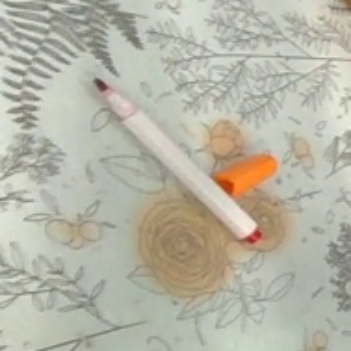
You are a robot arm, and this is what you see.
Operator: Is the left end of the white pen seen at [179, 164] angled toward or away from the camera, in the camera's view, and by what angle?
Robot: Toward the camera by 10 deg.
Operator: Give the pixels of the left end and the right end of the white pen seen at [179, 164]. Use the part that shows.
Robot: [94, 80] and [257, 240]
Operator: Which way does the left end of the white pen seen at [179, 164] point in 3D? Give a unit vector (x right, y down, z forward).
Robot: (-0.65, -0.73, -0.18)
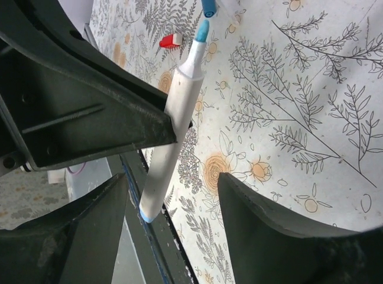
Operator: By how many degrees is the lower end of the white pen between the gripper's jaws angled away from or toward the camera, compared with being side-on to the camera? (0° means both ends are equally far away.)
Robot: Away from the camera by 34 deg.
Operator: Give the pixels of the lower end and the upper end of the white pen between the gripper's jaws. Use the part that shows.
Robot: [147, 222] and [206, 19]
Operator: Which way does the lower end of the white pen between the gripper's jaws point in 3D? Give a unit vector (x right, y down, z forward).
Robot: (-0.28, 0.81, 0.52)
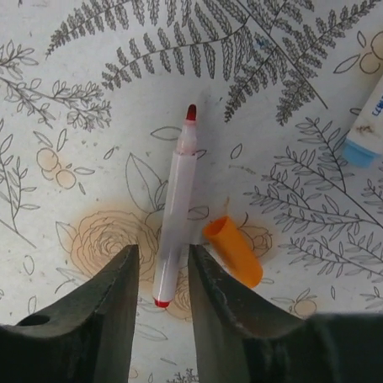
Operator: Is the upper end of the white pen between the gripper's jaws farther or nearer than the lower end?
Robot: Nearer.
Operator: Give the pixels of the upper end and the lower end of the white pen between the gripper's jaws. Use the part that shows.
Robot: [193, 104] and [161, 307]
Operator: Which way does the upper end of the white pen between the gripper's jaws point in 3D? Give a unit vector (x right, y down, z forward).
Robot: (0.16, -0.92, -0.37)
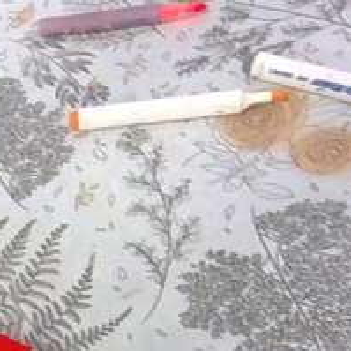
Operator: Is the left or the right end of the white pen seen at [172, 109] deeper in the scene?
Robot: The left end.
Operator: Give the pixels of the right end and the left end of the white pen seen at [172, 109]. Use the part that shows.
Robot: [286, 95] and [69, 120]
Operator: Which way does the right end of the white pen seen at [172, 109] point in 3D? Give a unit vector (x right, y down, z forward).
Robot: (0.98, 0.00, -0.21)
